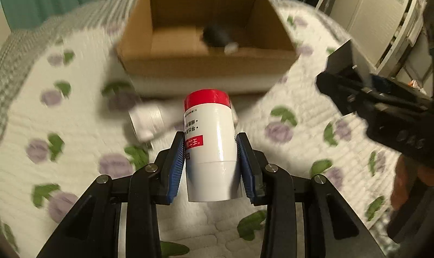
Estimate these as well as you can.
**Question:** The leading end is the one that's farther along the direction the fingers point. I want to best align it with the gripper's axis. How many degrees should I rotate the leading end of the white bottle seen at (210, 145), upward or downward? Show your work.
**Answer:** Ends: upper (208, 89); lower (212, 201)
Axis, lower to upper (right, down, forward): [-0.05, -0.95, 0.32]
Fingers: [-0.05, -0.46, 0.89]
Result: Turn it downward by 44 degrees.

